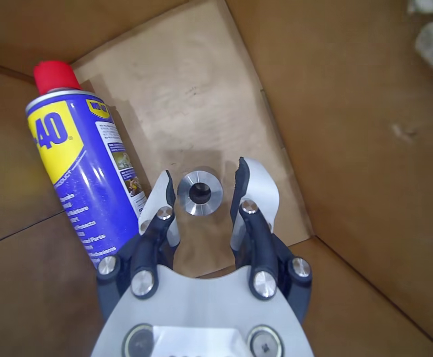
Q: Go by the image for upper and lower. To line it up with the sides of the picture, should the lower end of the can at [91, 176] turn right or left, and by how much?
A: turn it left by 22°
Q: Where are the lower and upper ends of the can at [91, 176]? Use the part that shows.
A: [123, 251] and [59, 90]
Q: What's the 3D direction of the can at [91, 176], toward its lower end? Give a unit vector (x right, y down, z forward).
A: x=0.32, y=0.94, z=0.15
